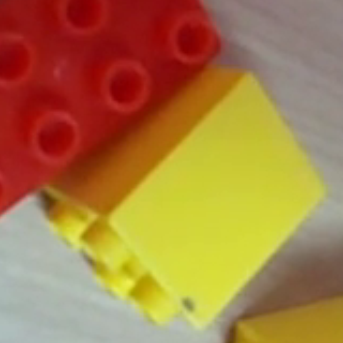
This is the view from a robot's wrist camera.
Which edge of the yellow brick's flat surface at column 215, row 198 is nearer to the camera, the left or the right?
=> the left edge
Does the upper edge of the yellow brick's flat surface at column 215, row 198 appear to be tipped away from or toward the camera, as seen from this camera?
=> toward the camera
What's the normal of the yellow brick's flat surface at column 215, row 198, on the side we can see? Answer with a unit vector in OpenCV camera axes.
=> x=0.49, y=0.17, z=-0.85
